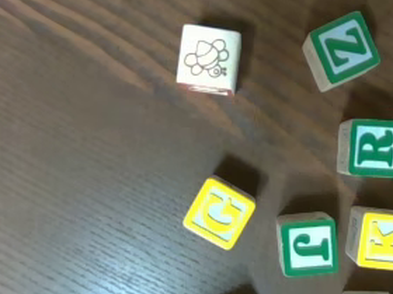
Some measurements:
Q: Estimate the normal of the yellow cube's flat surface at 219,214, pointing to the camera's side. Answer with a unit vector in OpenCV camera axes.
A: (-0.13, 0.01, -0.99)
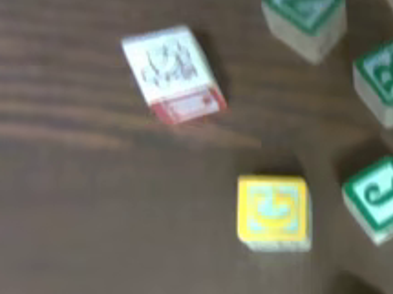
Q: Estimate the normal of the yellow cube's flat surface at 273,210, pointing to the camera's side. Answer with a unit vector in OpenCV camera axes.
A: (-0.21, -0.30, -0.93)
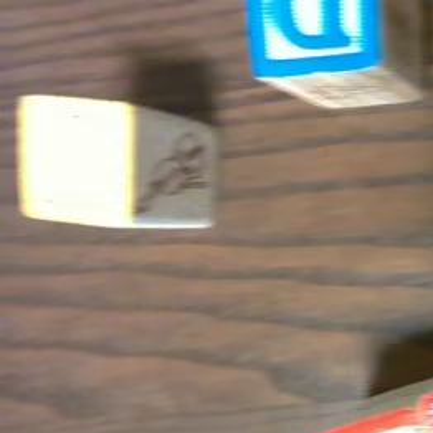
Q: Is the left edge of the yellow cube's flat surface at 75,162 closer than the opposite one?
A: no
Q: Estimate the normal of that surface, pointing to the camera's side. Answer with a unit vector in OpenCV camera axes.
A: (-0.59, -0.04, -0.81)
